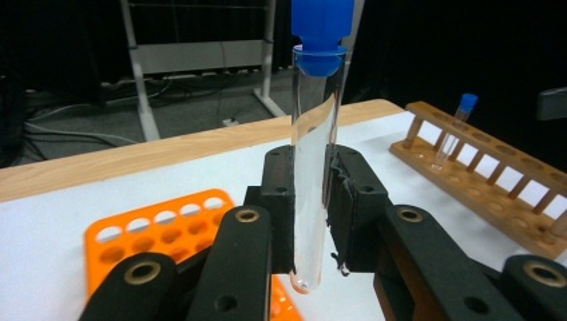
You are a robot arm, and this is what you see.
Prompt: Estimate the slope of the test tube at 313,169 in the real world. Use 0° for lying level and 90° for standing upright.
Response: 81°

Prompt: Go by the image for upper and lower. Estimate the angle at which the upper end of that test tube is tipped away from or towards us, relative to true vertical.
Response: away from us by 6°

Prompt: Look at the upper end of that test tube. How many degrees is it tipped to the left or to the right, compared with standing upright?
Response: to the left by 7°

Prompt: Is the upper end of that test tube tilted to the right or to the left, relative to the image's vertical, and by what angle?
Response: to the right by 4°

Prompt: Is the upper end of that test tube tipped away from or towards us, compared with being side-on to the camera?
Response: towards us

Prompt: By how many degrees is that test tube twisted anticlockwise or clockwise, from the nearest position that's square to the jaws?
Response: 0°

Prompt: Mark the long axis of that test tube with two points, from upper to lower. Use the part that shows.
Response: 321,46 and 305,293

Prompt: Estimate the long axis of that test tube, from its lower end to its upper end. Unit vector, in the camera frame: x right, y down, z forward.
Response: x=0.00, y=-0.87, z=-0.50

